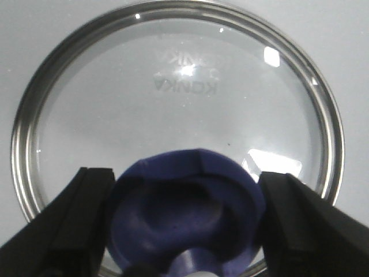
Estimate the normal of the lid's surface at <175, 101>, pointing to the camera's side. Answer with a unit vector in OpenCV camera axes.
(0.03, 0.27, -0.96)
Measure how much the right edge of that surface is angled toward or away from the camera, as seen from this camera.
0°
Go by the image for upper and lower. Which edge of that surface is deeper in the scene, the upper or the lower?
The lower edge
